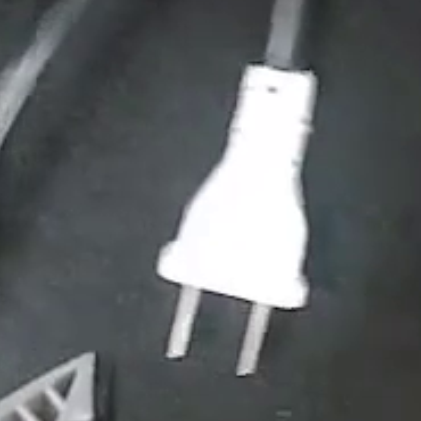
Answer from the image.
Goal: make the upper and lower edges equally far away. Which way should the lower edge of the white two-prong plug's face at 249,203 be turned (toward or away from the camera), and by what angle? turn it toward the camera by 15 degrees
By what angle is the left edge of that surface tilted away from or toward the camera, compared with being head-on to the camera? toward by 3 degrees
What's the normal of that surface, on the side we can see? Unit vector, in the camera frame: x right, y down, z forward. (0.02, 0.26, -0.97)
